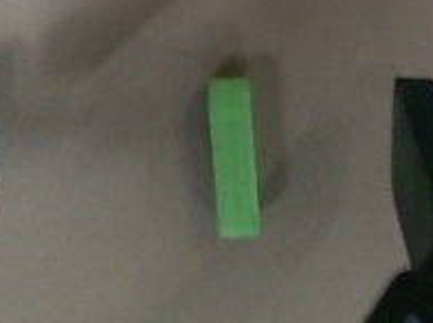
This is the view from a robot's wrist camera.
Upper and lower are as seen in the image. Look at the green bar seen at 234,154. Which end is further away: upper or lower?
lower
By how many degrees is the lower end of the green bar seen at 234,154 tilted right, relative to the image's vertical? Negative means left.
5
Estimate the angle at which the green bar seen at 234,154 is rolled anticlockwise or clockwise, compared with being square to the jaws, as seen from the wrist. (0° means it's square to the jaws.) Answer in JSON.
{"direction": "anticlockwise", "degrees": 4}
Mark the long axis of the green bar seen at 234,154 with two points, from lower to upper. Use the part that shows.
241,237 and 227,76
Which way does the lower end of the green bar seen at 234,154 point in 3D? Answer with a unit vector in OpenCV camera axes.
x=0.09, y=0.91, z=0.40
